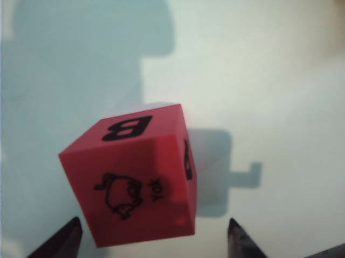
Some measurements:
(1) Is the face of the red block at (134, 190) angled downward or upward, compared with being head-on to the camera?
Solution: down
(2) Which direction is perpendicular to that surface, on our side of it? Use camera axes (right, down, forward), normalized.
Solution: x=-0.05, y=0.33, z=-0.94
